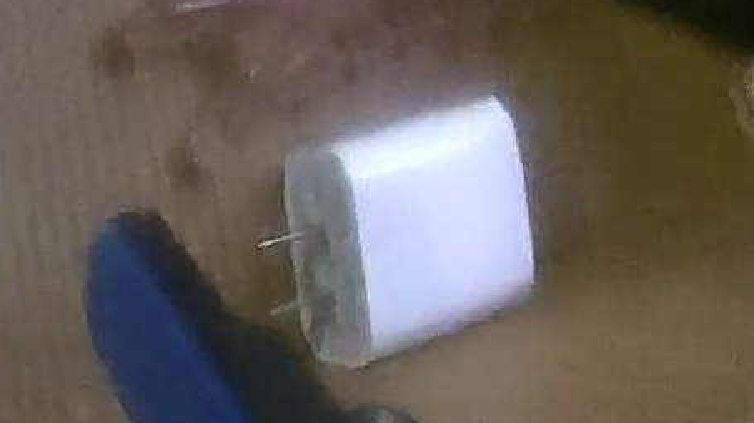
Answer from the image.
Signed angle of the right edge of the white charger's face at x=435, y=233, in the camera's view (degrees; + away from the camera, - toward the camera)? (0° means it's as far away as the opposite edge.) 36
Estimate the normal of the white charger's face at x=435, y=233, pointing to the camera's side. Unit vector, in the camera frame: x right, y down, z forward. (0.53, 0.01, -0.85)
